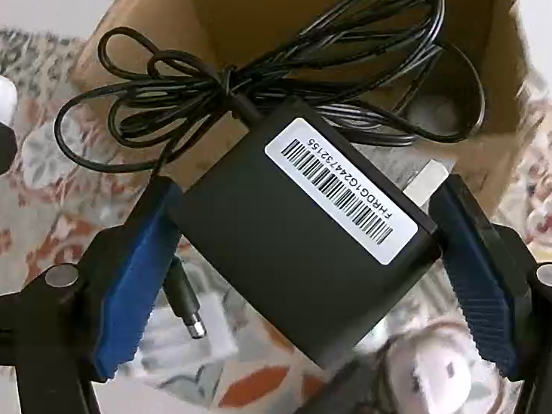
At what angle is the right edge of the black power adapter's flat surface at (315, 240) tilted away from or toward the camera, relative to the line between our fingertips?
0 degrees

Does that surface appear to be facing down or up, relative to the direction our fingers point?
up

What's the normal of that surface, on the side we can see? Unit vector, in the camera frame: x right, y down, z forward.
[-0.06, -0.07, -1.00]

